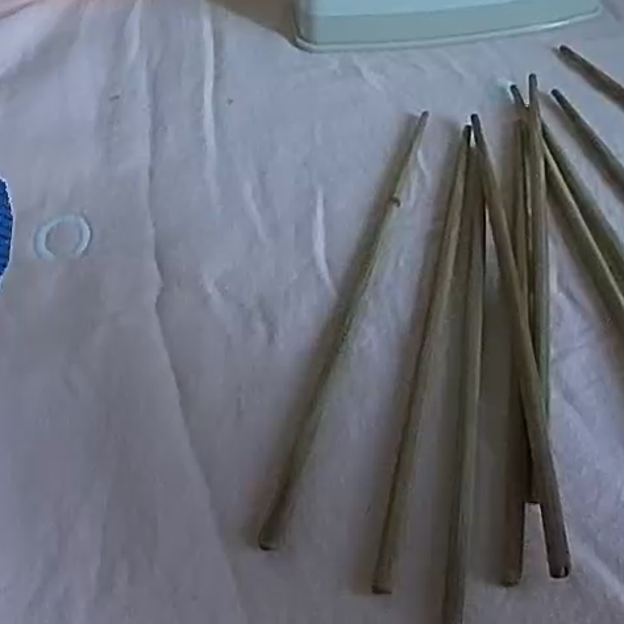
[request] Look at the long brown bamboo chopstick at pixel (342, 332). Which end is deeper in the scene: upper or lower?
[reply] upper
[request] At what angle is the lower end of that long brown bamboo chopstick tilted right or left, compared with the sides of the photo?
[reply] 20 degrees left
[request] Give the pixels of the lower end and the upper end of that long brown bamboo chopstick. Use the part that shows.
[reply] (259, 547) and (418, 111)
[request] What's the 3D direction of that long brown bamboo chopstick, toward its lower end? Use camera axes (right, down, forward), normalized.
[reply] [-0.30, 0.78, -0.55]
